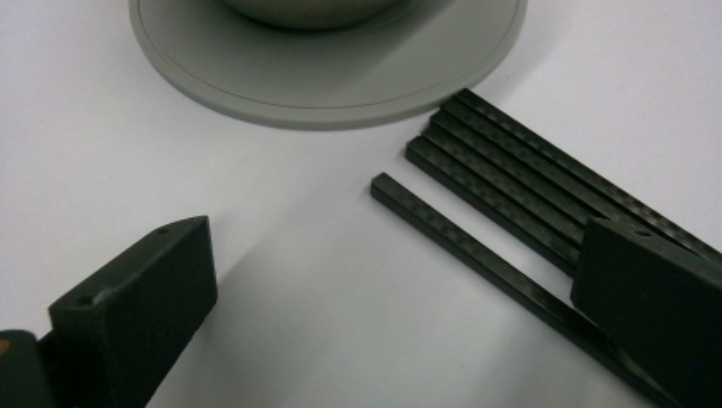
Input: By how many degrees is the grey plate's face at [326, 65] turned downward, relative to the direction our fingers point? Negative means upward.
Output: -43
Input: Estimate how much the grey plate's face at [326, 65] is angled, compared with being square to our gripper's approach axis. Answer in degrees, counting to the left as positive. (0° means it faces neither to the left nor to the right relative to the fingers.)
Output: 0
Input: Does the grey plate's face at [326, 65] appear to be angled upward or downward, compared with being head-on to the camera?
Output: Upward.
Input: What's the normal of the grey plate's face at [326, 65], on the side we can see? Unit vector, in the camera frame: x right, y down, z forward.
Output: x=0.00, y=-0.42, z=-0.91
